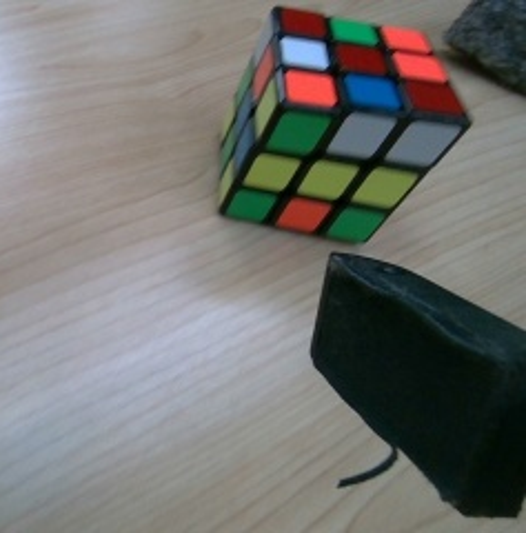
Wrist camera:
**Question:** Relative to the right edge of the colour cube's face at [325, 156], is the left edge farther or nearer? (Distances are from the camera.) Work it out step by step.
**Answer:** Normal (right, down, forward): x=0.10, y=0.77, z=-0.63
Result: nearer

